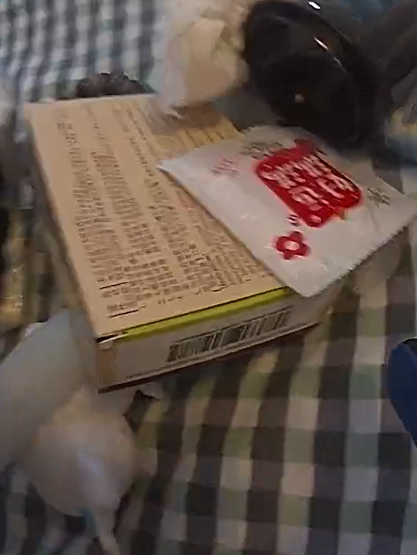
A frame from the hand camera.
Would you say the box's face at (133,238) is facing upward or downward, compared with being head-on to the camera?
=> Up
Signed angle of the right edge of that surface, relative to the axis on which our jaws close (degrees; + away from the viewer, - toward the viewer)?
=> 5
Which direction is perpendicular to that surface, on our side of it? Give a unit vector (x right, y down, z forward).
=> x=0.12, y=-0.60, z=-0.79
